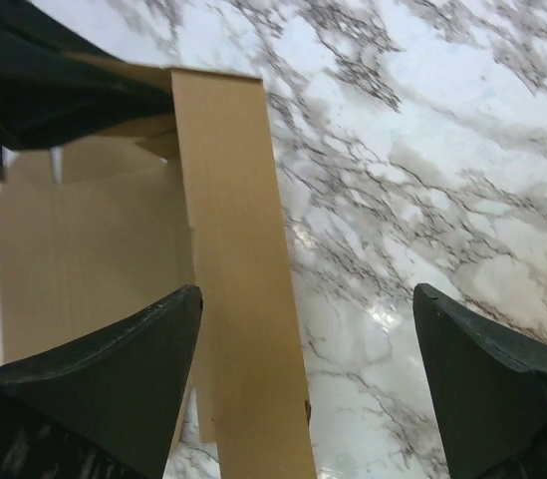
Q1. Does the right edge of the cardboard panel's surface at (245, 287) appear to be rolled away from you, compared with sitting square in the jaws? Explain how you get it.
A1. Normal (right, down, forward): x=0.41, y=-0.21, z=-0.89
Line between the fingertips: x=0.99, y=-0.01, z=-0.12
Result: yes

